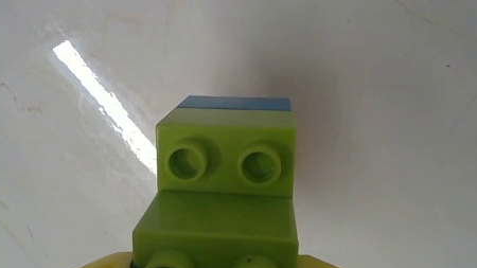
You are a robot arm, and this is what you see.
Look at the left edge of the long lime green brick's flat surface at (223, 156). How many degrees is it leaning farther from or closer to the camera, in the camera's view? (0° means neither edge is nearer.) 6° farther
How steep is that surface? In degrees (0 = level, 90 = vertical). 9°
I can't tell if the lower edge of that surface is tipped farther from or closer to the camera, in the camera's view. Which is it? Farther
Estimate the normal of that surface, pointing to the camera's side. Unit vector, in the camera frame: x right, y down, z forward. [-0.07, 0.13, -0.99]
